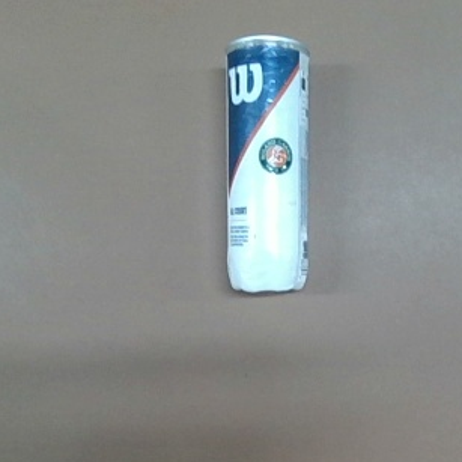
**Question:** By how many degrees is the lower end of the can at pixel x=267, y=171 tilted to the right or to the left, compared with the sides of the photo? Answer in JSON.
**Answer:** {"direction": "left", "degrees": 1}

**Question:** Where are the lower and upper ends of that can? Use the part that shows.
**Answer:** x=266, y=292 and x=268, y=35

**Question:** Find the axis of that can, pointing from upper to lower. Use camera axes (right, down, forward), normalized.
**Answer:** x=-0.01, y=1.00, z=-0.03

